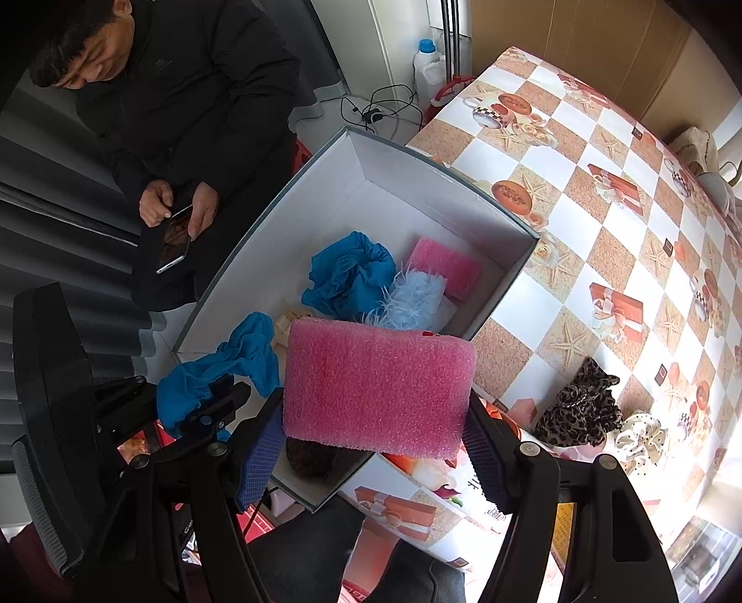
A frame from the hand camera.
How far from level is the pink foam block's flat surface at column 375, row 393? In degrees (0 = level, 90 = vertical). 8 deg.
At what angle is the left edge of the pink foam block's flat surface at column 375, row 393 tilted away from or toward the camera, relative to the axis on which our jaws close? 4 deg away.
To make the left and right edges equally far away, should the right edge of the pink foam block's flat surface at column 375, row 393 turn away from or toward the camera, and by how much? Turn it 3 deg away from the camera.
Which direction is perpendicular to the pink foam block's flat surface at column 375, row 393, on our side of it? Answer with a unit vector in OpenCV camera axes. [-0.07, -0.10, -0.99]
